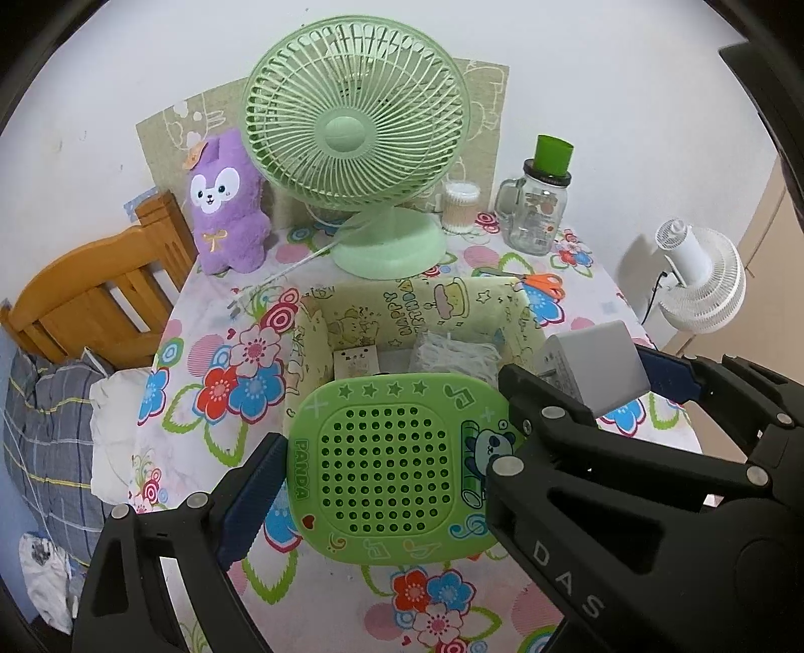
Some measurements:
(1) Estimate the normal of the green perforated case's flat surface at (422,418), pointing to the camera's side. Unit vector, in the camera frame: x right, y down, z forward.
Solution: x=-0.02, y=-0.47, z=-0.88
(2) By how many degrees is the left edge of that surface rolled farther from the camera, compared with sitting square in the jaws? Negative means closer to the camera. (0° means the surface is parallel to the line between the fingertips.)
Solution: 1
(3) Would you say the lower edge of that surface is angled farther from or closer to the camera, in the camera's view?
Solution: Closer.
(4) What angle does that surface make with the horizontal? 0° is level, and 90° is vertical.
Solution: 12°.
